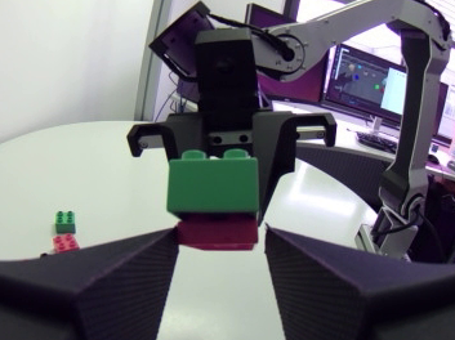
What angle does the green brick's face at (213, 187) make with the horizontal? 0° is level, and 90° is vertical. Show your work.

Normal (right, down, forward): [-0.08, -0.15, -0.98]
Up: [0.19, -0.90, -0.39]
Result: 60 degrees

